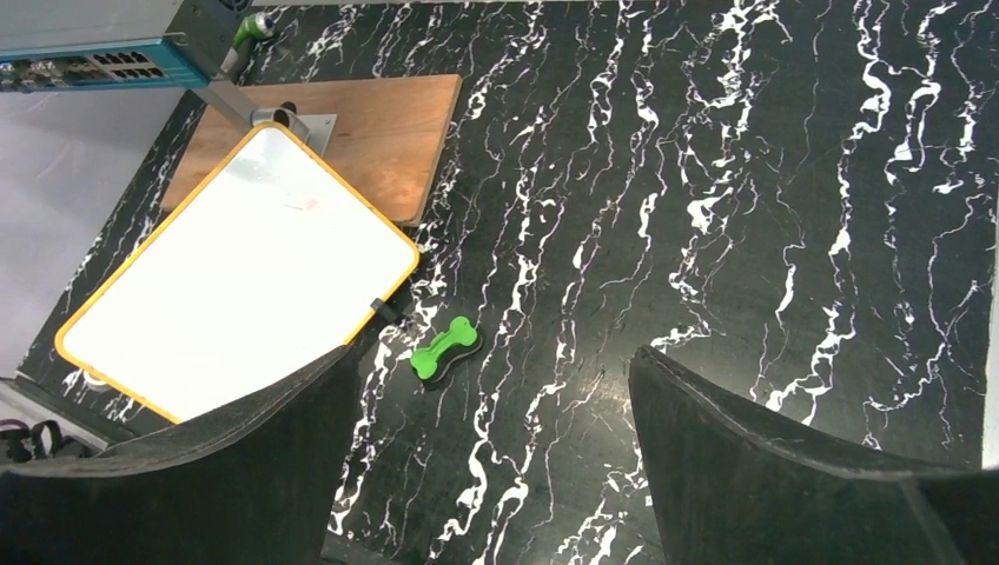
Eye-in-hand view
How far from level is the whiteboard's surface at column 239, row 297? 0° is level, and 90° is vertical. 50 degrees.
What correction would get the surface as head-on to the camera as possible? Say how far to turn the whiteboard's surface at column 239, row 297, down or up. Turn it up by 12 degrees.
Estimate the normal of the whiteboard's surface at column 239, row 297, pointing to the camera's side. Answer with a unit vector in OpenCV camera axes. (0.34, 0.18, -0.92)
